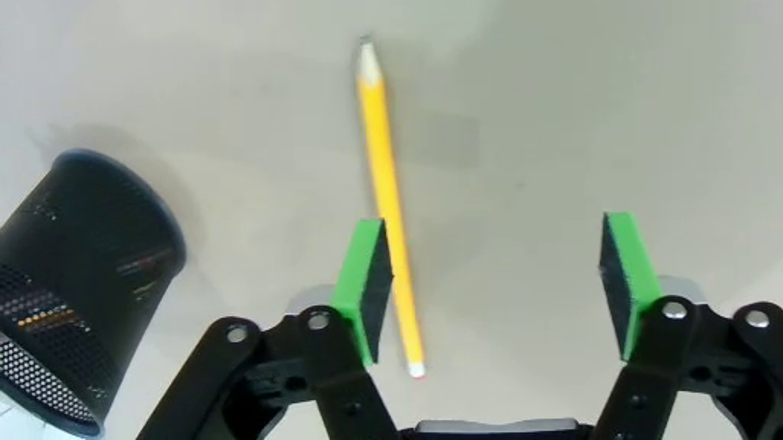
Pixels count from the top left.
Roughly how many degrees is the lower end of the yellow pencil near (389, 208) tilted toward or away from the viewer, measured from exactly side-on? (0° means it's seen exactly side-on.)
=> 44° away
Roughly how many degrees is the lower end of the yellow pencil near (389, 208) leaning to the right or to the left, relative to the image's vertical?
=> 9° right
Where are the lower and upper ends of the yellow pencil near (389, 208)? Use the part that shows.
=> (419, 376) and (366, 38)
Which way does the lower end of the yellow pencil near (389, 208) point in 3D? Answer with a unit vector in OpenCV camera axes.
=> [0.12, 0.75, 0.65]
